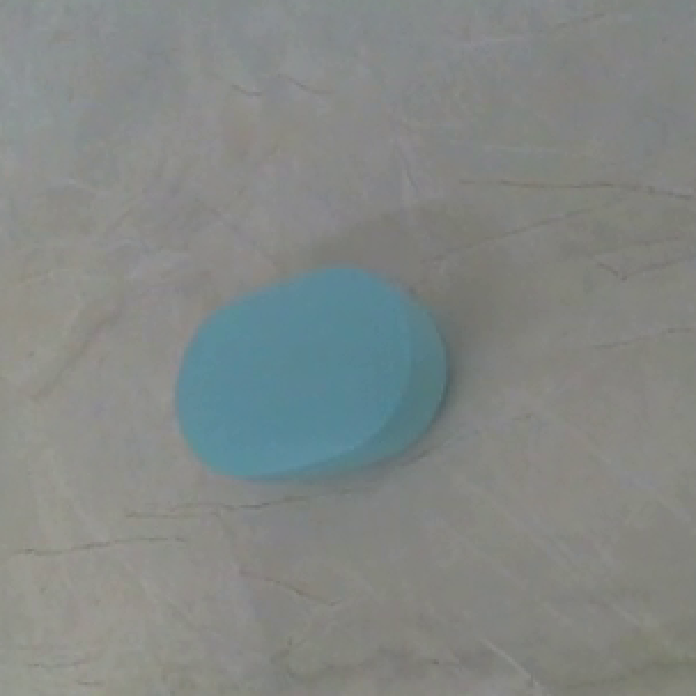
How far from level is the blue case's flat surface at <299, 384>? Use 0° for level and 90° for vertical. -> 0°
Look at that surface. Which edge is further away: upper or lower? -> upper
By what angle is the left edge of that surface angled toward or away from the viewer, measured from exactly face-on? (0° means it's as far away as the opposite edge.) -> 33° away
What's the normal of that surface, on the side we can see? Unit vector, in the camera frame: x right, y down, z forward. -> [-0.50, -0.19, -0.85]
